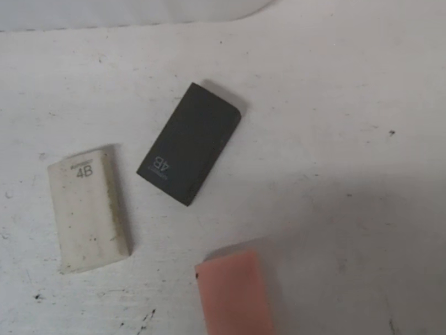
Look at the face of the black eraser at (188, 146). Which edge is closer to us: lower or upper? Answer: The lower edge
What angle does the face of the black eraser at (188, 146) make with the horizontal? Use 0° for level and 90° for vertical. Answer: 4 degrees
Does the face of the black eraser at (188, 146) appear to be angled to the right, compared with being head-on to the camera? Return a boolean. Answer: False
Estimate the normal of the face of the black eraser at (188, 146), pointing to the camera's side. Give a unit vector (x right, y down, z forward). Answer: x=-0.12, y=-0.25, z=-0.96
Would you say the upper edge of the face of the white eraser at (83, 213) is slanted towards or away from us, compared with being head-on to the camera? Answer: Away from us
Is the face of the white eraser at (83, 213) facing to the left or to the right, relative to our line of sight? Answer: To the left
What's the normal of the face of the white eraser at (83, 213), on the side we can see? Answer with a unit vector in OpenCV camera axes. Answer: x=-0.18, y=-0.27, z=-0.95
